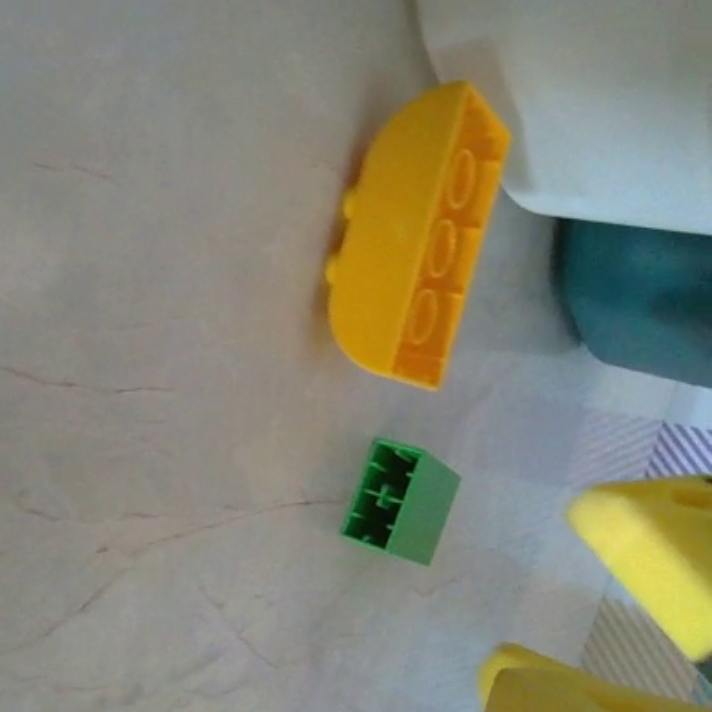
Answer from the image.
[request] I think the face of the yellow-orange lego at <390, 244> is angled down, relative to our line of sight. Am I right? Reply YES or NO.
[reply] NO
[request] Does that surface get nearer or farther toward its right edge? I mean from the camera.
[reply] nearer
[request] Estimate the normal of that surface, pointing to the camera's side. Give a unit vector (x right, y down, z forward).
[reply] [-0.47, -0.15, -0.87]
